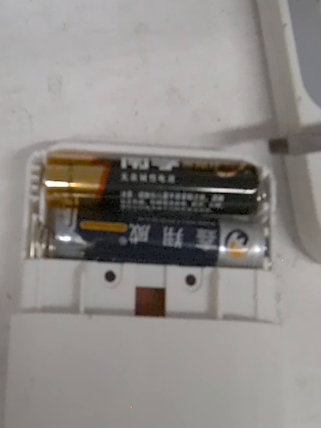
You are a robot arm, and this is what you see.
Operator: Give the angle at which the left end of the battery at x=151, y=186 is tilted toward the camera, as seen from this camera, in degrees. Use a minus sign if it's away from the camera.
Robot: 5
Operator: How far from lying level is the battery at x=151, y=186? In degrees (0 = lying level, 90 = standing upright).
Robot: 0°.
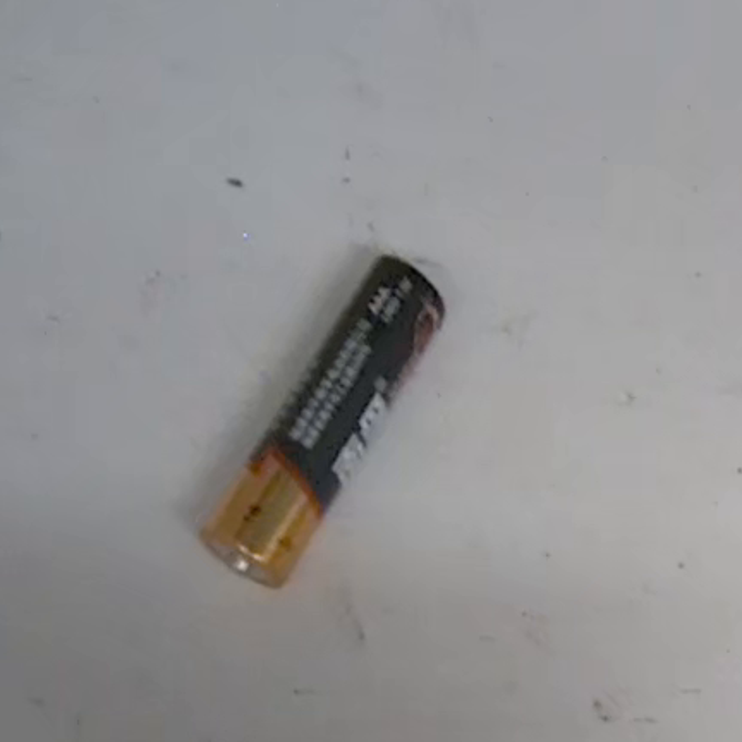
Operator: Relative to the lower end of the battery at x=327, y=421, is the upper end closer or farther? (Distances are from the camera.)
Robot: Farther.
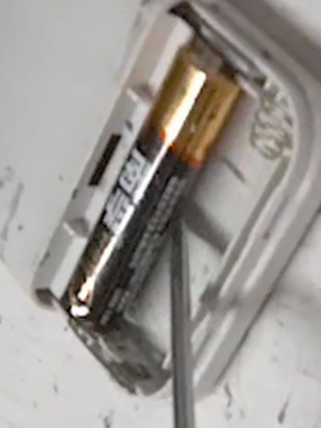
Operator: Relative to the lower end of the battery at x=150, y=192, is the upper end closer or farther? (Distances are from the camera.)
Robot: Closer.
